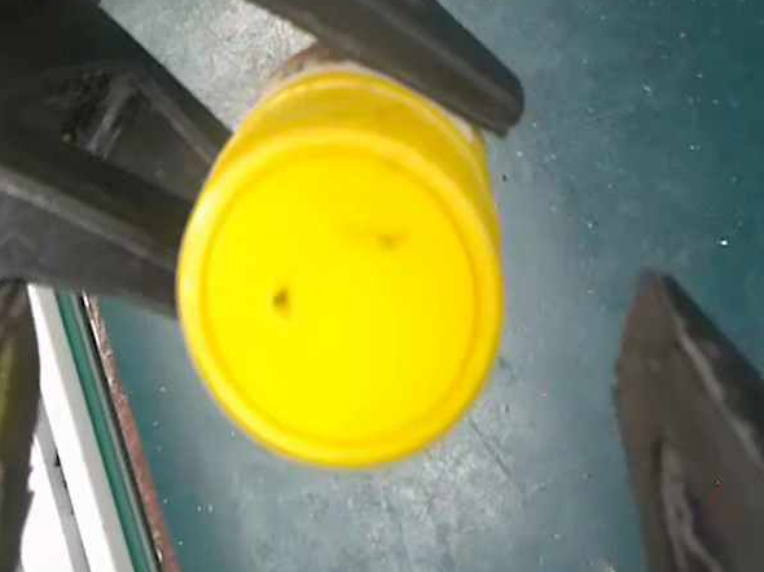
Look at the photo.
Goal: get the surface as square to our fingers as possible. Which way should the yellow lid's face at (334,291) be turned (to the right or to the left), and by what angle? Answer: turn it 4° right
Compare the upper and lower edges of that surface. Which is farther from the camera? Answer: lower
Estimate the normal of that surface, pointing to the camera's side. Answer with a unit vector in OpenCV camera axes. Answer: x=0.01, y=0.35, z=-0.94
